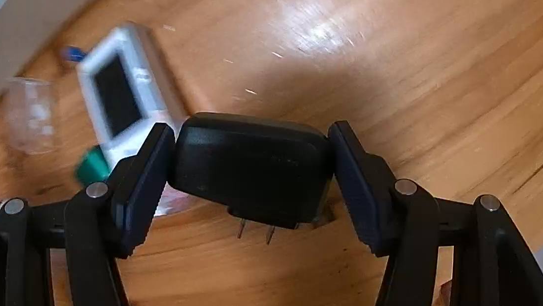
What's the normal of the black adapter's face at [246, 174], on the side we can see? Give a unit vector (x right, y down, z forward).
[-0.13, 0.20, -0.97]
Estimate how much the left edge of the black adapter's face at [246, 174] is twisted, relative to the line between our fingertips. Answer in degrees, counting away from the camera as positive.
11
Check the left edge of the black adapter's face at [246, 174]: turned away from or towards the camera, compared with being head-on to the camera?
away
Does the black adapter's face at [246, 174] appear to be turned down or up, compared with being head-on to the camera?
down
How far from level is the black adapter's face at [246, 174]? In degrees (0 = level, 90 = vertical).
4°
